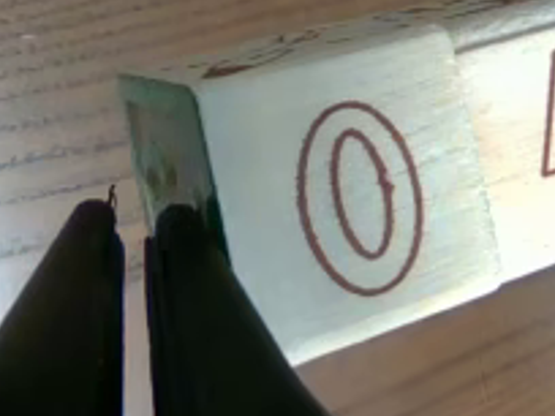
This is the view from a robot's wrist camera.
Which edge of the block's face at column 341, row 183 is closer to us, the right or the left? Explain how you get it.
Normal (right, down, forward): (0.46, 0.02, -0.89)
Result: Left.

